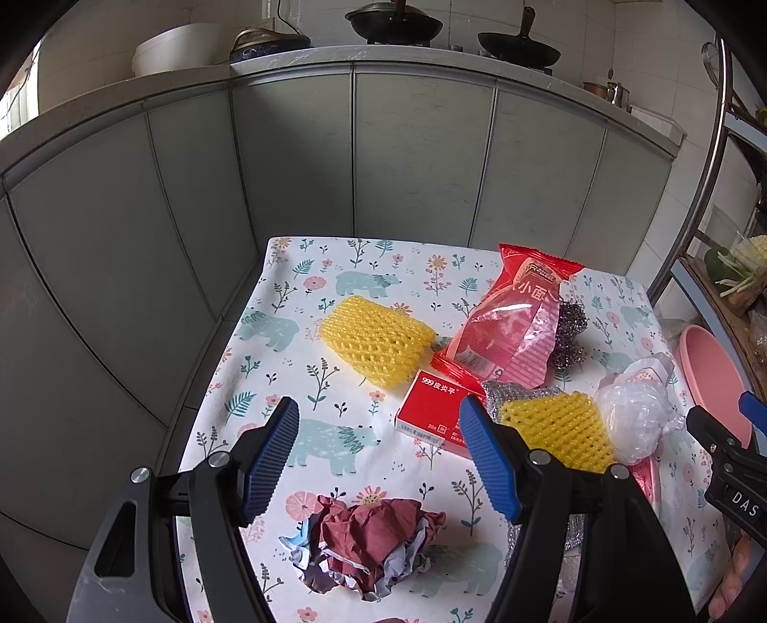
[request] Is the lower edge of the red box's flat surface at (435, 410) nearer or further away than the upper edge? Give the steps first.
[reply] Normal (right, down, forward): (0.02, -0.70, -0.72)
Result: nearer
